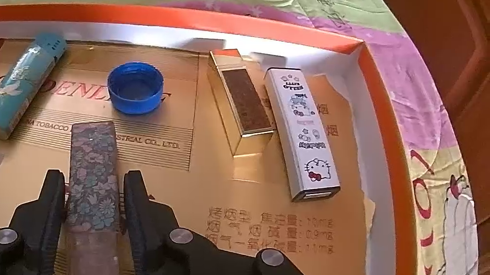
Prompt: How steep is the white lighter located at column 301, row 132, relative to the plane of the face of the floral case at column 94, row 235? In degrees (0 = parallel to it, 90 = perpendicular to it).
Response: 2°

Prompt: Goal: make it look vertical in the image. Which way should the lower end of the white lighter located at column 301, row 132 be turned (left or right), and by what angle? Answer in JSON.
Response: {"turn": "left", "degrees": 15}

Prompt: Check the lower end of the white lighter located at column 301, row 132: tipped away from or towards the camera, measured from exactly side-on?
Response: towards

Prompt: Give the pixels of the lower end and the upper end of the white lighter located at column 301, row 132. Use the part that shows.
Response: column 316, row 201 and column 279, row 64

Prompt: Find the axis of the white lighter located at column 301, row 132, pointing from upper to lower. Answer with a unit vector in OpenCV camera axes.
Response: (0.15, 0.85, -0.51)

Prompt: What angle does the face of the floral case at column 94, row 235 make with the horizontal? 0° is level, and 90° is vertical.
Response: 3°

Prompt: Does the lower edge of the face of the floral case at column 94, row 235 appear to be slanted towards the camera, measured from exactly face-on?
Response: yes

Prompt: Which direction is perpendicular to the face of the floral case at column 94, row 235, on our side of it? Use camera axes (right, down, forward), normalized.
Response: (0.26, -0.50, -0.83)

